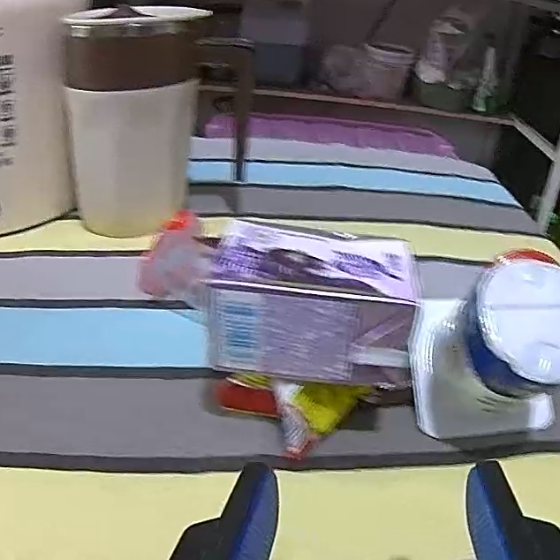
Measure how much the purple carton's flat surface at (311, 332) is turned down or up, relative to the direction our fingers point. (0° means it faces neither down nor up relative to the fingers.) Down by 15°
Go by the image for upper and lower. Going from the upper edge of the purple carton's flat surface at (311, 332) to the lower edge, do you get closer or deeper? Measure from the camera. Deeper
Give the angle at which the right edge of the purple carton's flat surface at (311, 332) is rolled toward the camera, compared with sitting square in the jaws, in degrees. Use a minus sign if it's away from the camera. -4
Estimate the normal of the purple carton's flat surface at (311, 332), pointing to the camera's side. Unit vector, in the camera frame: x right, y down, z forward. x=-0.08, y=0.42, z=-0.90
